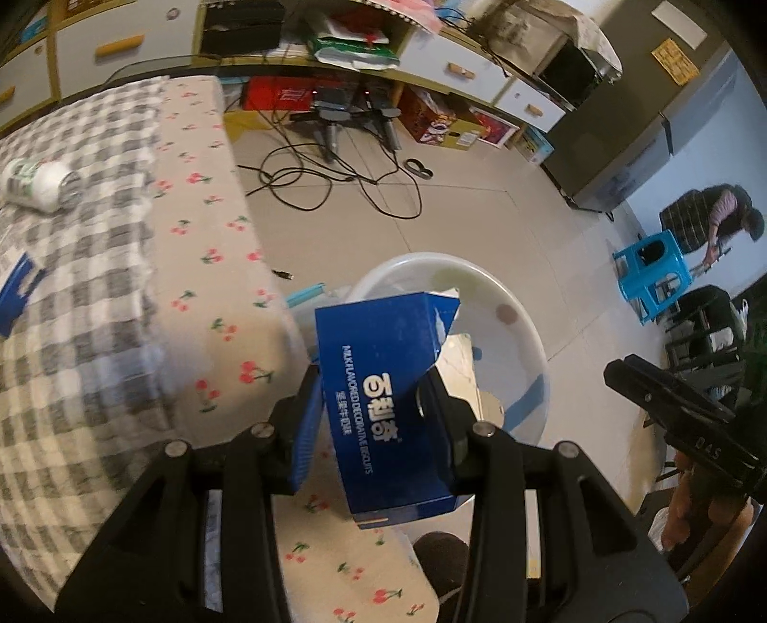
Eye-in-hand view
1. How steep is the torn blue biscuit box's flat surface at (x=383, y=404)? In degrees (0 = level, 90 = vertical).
23 degrees
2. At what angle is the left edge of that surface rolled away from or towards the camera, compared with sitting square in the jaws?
away by 1 degree
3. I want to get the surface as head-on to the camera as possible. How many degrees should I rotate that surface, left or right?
turn it left by 2 degrees
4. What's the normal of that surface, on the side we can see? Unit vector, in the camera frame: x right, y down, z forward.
x=0.04, y=-0.25, z=-0.97
